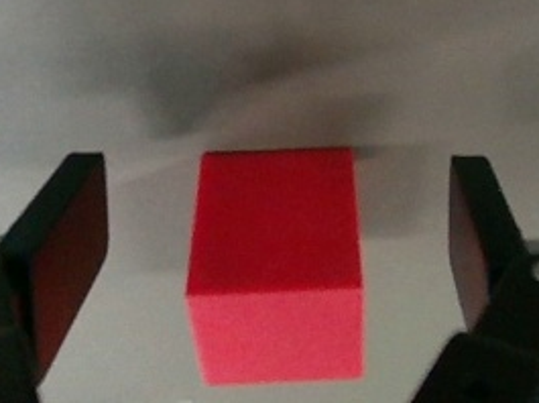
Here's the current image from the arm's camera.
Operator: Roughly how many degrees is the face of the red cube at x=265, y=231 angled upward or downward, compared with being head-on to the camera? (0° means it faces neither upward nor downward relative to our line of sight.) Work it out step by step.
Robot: Normal (right, down, forward): x=-0.04, y=-0.65, z=-0.76
Result: 39° up
